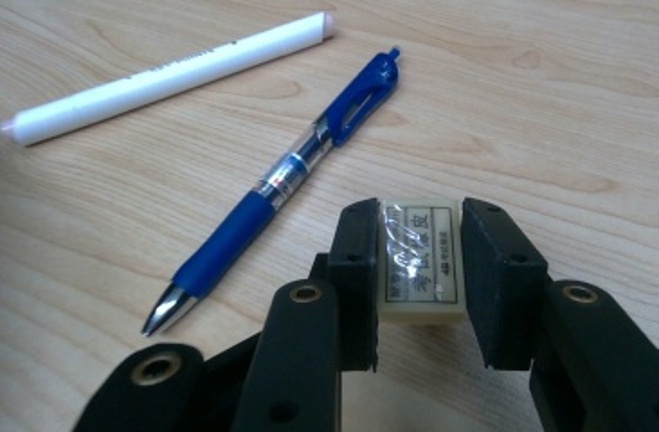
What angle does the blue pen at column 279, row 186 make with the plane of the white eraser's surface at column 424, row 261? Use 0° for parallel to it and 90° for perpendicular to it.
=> 2°.
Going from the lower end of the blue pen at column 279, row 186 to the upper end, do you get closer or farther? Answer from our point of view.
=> Farther.
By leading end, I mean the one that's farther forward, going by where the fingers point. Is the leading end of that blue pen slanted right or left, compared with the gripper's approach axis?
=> Right.
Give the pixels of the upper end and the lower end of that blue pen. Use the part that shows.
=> column 401, row 52 and column 144, row 334
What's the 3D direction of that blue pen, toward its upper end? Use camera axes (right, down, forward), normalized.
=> (0.58, -0.73, 0.35)
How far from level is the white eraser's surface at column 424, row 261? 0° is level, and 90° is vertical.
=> 3°.
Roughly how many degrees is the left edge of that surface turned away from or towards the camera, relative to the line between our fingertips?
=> 0°.
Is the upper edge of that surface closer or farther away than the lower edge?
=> Farther away.
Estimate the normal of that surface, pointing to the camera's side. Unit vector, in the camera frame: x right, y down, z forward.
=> (-0.11, -0.53, -0.84)
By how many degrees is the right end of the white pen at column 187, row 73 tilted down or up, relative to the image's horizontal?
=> 19° up.
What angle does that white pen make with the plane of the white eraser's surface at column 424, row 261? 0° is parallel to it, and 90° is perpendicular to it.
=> 3°.
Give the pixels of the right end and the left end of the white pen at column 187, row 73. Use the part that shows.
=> column 333, row 23 and column 3, row 135
